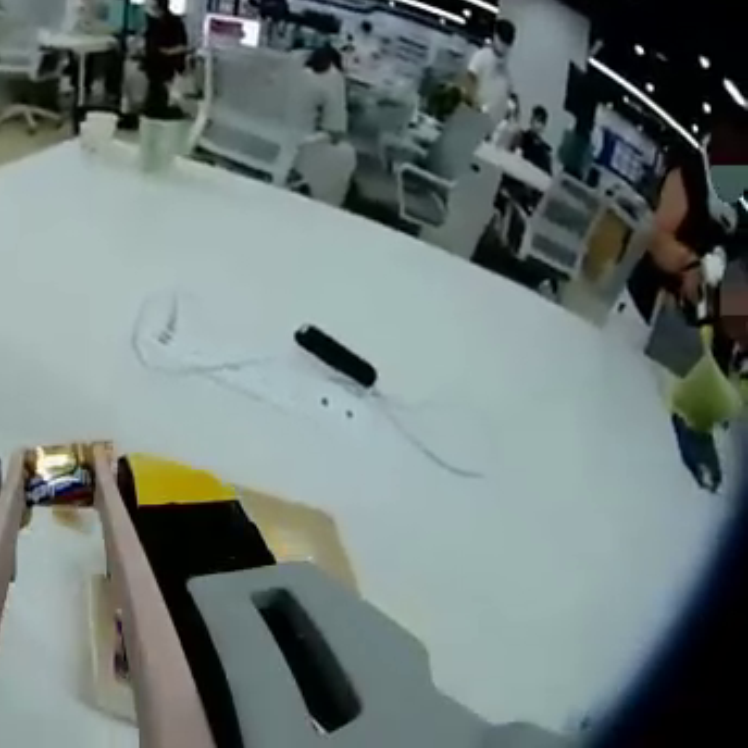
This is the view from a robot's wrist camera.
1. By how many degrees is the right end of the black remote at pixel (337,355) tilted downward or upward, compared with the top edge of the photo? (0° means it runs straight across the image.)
33° downward.
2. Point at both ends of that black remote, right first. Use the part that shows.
(375,381) and (297,330)
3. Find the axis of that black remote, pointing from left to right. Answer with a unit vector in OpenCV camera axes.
(0.85, 0.53, -0.03)
